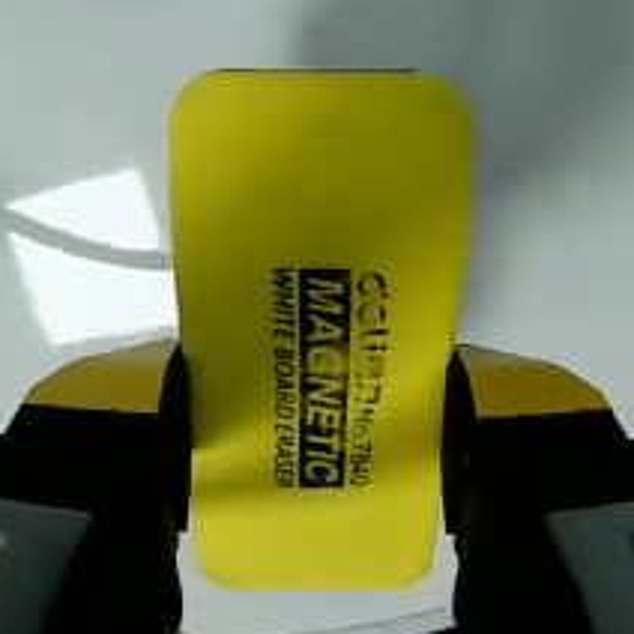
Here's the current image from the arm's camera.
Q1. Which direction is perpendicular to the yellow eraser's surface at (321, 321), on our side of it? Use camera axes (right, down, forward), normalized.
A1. [-0.01, 0.38, -0.92]

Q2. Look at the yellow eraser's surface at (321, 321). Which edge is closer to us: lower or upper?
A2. the upper edge

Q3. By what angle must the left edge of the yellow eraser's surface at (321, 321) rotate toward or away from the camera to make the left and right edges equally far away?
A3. 0 deg

